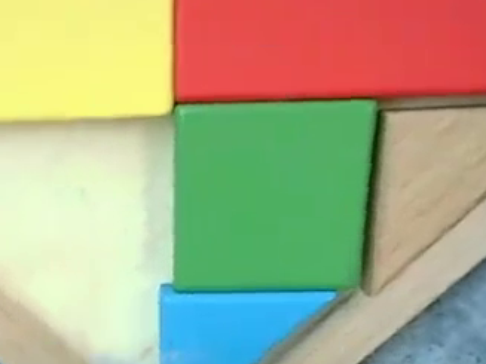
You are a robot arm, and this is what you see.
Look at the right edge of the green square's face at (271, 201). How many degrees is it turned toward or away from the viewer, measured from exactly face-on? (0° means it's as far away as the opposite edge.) 7 deg away from the viewer.
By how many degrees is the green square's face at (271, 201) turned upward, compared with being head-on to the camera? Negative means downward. -13
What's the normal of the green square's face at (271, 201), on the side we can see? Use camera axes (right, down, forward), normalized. [0.07, 0.20, -0.98]
